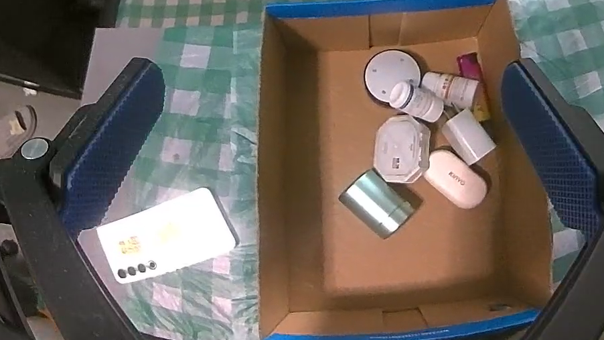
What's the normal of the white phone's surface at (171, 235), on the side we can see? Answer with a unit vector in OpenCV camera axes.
[-0.14, -0.10, -0.98]
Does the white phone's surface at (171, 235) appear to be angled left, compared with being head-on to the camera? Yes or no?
yes
